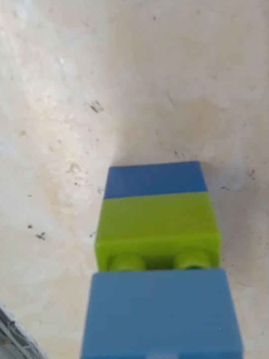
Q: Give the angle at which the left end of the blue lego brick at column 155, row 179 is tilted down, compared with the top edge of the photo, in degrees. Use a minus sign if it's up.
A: 5
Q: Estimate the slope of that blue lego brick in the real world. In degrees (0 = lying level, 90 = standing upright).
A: 2 degrees
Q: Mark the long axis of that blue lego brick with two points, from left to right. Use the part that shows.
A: column 103, row 184 and column 206, row 175
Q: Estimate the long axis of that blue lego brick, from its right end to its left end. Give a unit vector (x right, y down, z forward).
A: [-1.00, 0.08, 0.03]
